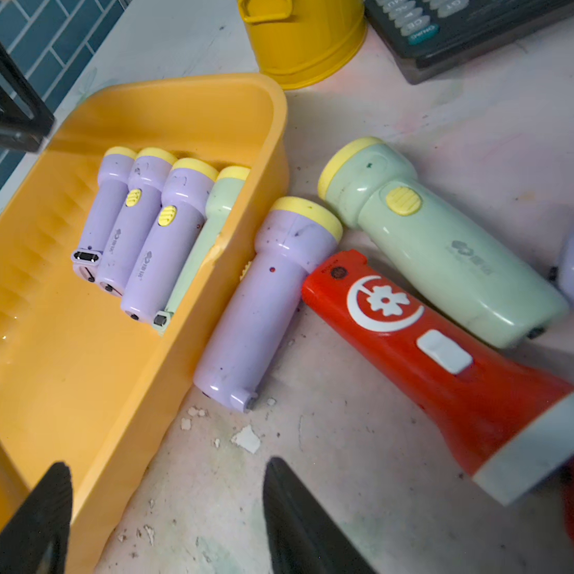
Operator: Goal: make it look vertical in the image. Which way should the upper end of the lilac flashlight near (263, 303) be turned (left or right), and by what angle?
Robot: turn it left by 25 deg
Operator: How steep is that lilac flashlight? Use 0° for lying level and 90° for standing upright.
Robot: 6 deg
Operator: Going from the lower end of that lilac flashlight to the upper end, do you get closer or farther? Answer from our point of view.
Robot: farther
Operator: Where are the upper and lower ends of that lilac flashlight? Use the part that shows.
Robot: (311, 201) and (216, 401)
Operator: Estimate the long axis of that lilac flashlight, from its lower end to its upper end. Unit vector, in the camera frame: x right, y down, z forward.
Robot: [0.42, -0.88, 0.21]
